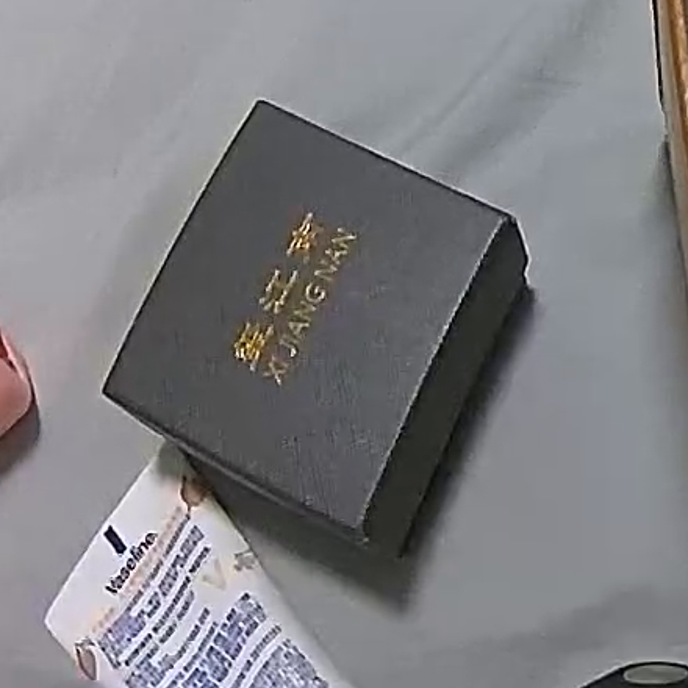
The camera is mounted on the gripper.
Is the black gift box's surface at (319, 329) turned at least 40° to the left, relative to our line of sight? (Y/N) N
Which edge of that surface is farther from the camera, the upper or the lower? Upper
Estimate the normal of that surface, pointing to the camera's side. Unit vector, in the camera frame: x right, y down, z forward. [-0.33, -0.33, -0.88]
